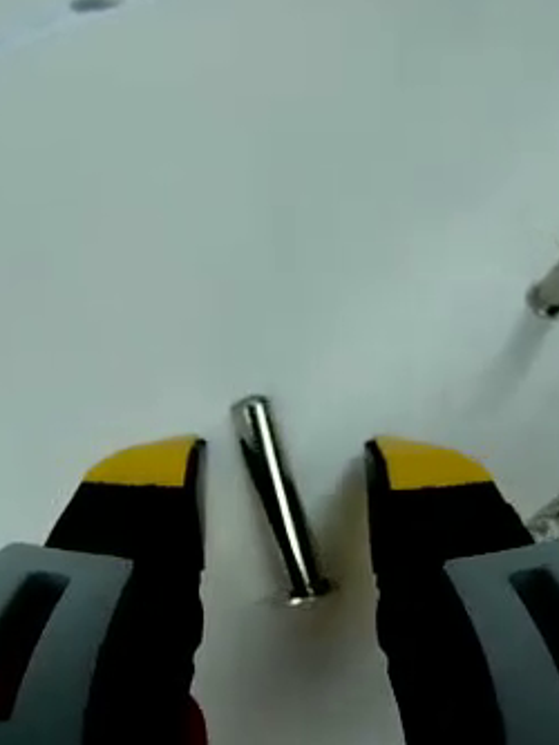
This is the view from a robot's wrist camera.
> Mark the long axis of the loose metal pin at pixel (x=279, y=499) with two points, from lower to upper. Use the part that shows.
(x=315, y=599) and (x=246, y=397)
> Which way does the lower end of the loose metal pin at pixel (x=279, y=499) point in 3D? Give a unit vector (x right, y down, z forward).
[0.30, 0.90, -0.33]
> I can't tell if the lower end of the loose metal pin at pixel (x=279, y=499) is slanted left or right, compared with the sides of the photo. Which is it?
right
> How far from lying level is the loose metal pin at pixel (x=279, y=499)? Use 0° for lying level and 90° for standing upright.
1 deg
